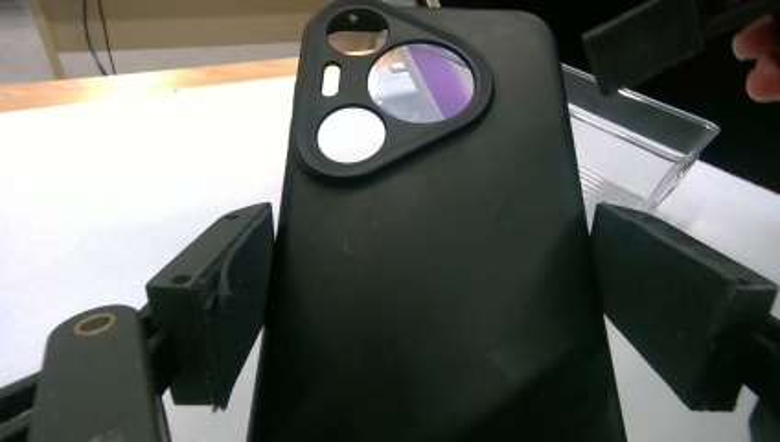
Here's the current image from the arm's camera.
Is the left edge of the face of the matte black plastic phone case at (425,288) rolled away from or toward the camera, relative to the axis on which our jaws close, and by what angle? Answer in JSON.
{"direction": "none", "degrees": 0}

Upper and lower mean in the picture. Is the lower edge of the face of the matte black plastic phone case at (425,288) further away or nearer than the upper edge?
nearer

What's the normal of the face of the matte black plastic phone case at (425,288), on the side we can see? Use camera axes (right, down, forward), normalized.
(0.01, -0.35, -0.94)

